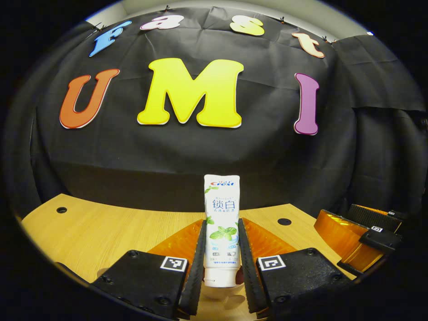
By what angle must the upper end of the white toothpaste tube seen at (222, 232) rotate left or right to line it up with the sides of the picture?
0 degrees

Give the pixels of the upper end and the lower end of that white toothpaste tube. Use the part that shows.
(222, 174) and (222, 287)

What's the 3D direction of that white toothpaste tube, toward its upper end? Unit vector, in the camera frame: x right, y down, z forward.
x=0.03, y=-0.85, z=0.53

